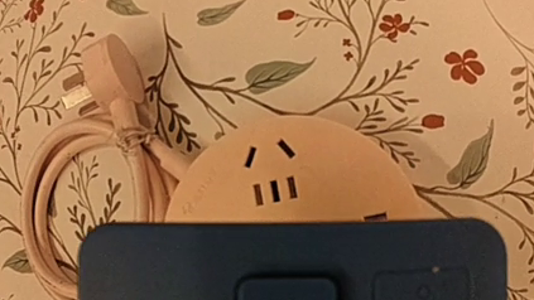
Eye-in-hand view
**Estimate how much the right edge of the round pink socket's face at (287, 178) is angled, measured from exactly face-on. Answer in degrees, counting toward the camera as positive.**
13

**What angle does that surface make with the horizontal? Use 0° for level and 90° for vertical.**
1 degree

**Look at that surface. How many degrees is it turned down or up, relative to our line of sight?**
Up by 7 degrees

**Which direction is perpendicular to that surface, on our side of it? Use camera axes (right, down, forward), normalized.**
(-0.27, -0.18, -0.95)

